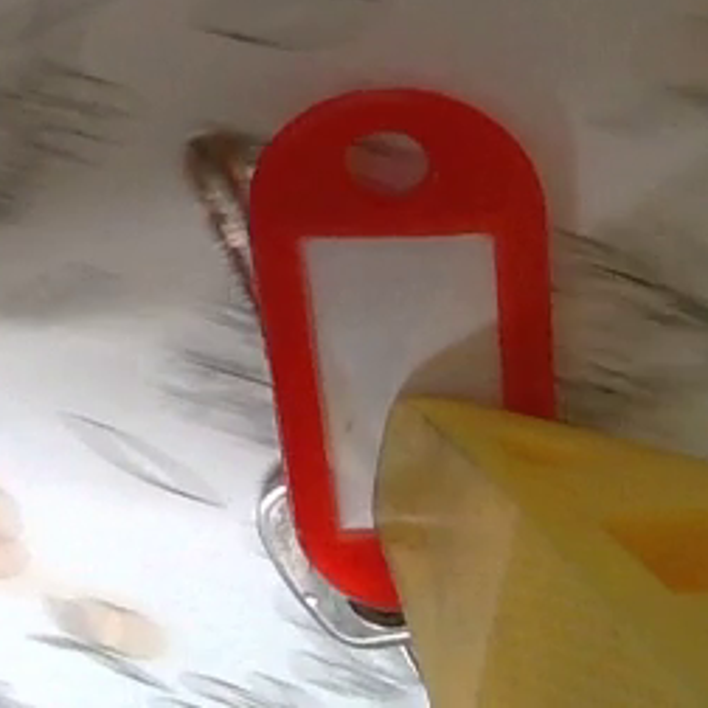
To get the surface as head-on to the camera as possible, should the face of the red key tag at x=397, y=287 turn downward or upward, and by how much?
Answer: turn it upward by 32°
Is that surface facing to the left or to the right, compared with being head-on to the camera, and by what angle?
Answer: to the left by 1°
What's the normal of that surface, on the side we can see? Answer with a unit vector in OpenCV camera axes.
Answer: [-0.06, 0.58, -0.81]
